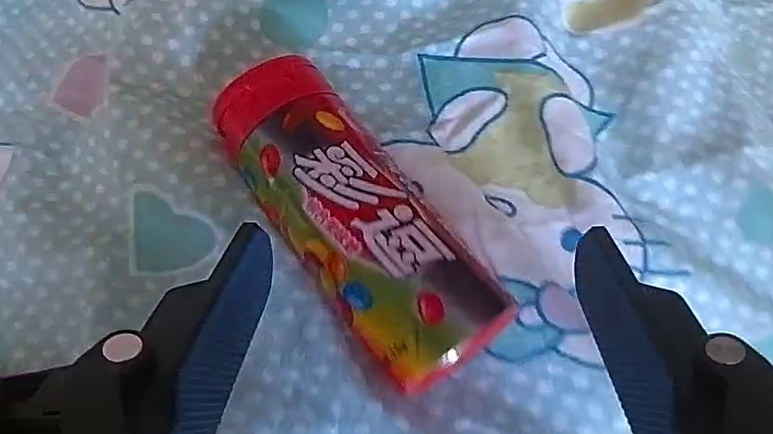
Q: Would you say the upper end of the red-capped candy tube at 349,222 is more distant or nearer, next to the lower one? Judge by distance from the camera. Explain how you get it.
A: Ends: upper 245,70; lower 461,367
Axis, lower to upper (right, down, forward): x=-0.57, y=-0.75, z=0.34
Result: More distant
